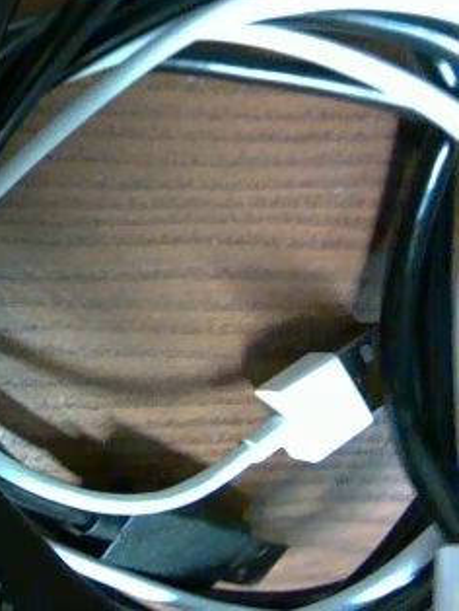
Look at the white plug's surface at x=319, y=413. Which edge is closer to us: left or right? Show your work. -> Normal (right, down, forward): x=0.55, y=0.33, z=-0.77
Result: Left
